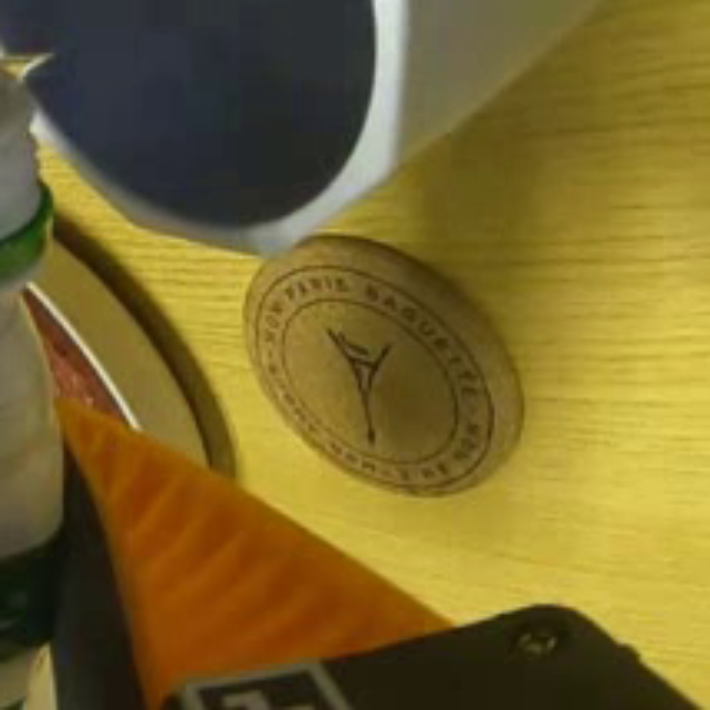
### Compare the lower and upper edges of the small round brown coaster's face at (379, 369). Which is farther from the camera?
The lower edge

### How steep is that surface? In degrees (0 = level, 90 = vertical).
1 degree

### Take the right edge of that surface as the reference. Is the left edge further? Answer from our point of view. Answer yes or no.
Yes

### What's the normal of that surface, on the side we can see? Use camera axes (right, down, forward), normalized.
x=-0.62, y=0.50, z=-0.61

